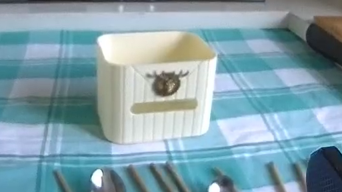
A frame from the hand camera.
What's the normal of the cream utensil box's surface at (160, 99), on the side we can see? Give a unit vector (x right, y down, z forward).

x=0.27, y=0.47, z=-0.84

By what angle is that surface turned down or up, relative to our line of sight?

Down by 29°.

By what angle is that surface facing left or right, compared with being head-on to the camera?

Right by 16°.

